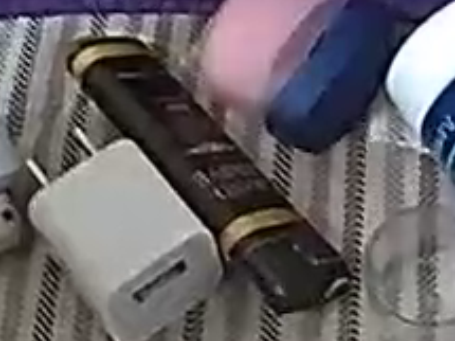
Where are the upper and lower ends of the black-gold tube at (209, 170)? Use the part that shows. (87, 33) and (333, 305)
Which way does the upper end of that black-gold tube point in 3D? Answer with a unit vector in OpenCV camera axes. [-0.61, -0.66, 0.45]
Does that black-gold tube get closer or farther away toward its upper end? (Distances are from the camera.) Farther away
